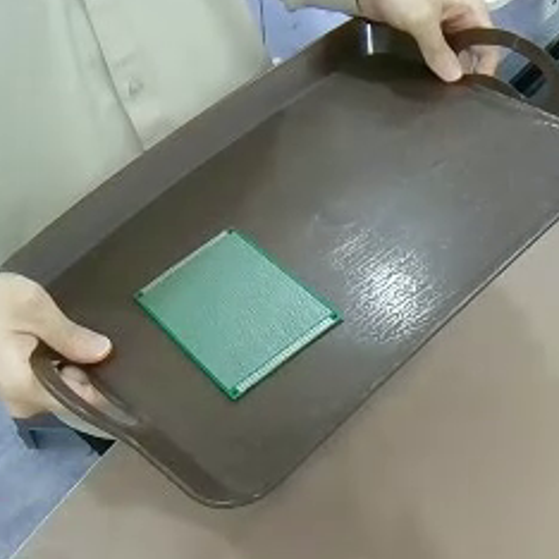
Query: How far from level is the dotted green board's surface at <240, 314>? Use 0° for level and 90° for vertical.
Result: 3°
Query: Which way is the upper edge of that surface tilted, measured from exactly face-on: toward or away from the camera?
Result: away
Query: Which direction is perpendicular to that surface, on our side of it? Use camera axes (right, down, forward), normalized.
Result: [-0.22, -0.65, -0.72]
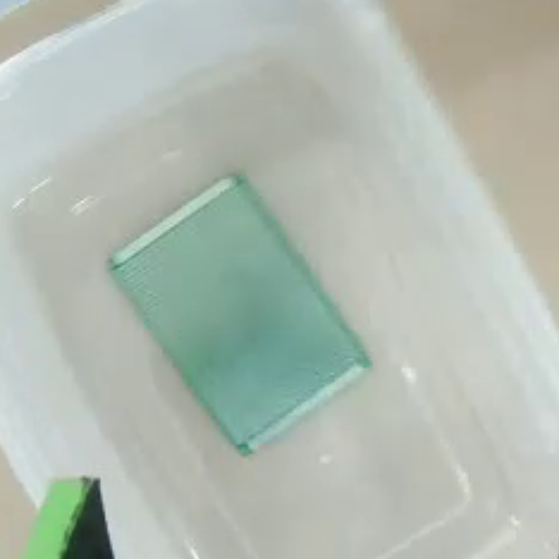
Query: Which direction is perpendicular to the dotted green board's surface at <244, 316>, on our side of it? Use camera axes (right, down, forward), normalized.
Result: [0.03, -0.01, -1.00]
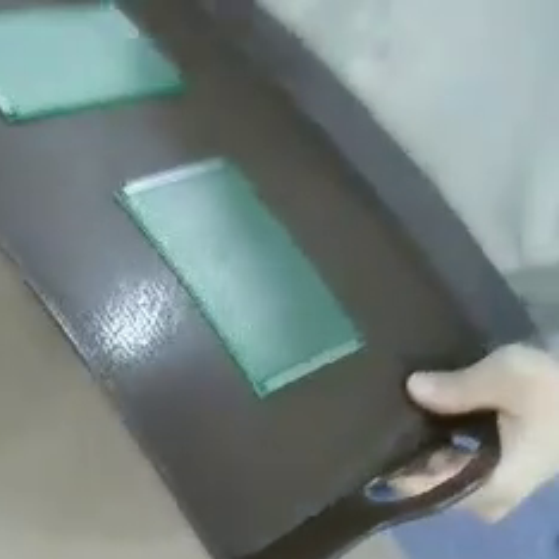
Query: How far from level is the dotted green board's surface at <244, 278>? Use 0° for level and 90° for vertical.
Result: 4°
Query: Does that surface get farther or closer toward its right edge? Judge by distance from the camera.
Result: farther
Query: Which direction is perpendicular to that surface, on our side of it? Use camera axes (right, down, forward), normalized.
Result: [0.47, -0.54, -0.69]
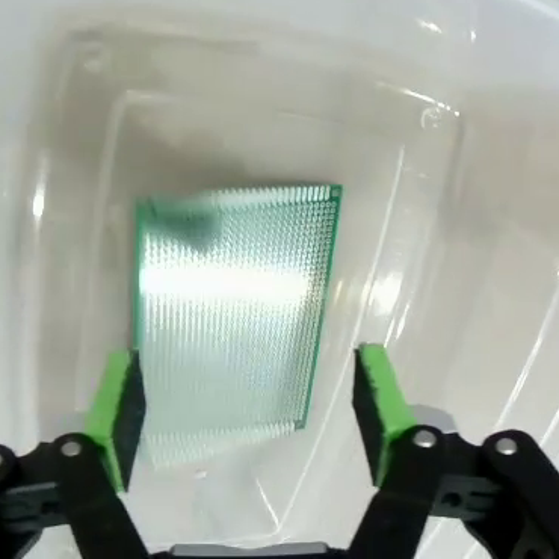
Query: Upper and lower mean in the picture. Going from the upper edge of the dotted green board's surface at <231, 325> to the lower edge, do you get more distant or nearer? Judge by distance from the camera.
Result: more distant
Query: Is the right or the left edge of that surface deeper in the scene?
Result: right
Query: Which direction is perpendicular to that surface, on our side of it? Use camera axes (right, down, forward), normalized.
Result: [0.33, 0.46, -0.83]
